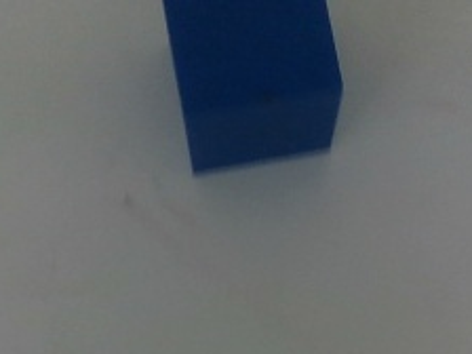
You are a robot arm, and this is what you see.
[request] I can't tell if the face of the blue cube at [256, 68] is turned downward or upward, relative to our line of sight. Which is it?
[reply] up
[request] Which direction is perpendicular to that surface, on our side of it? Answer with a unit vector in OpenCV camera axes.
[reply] [-0.02, -0.34, -0.94]
